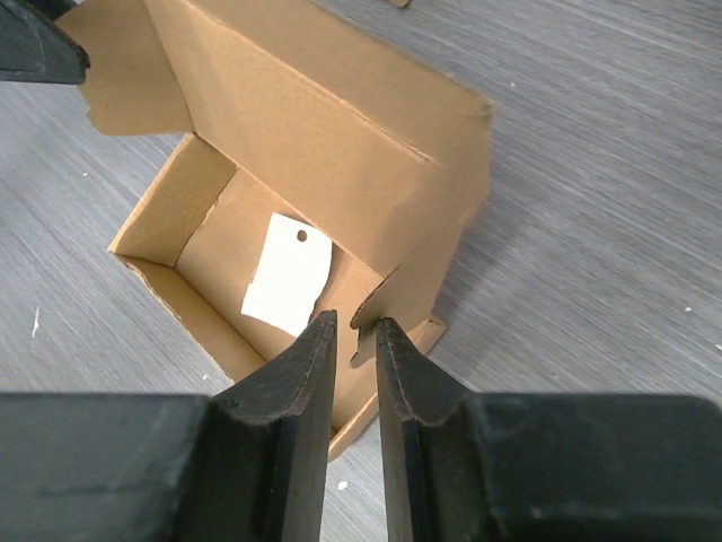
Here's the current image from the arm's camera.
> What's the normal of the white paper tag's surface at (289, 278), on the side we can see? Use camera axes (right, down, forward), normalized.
(-0.32, -0.10, -0.94)
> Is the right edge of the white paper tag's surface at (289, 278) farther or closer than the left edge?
closer
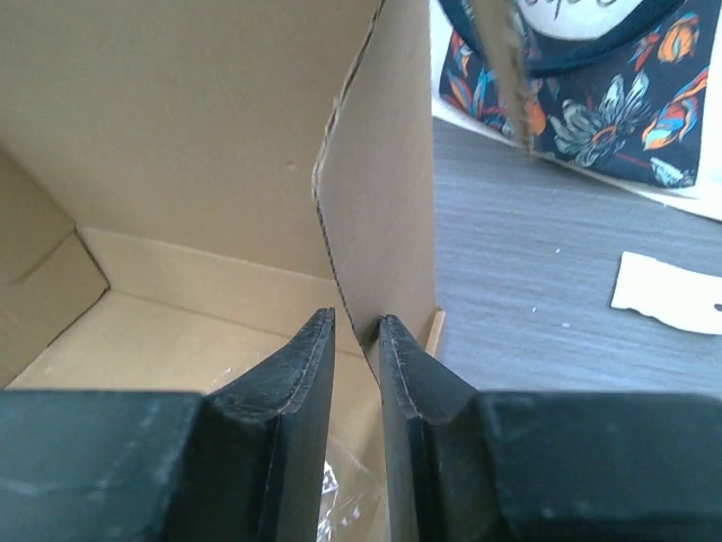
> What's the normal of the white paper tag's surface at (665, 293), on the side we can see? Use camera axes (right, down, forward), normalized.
(-0.16, -0.62, -0.77)
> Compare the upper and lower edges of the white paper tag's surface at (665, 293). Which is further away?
upper
